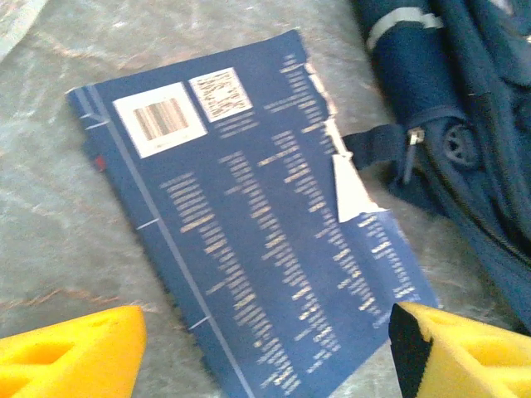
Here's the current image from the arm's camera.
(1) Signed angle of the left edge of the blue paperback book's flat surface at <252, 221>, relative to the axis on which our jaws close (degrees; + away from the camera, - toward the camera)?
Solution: -24
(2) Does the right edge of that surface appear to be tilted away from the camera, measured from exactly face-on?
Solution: Yep.
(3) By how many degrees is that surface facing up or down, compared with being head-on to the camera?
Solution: 8° up.
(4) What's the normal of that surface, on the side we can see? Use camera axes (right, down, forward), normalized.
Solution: [0.40, -0.19, -0.90]
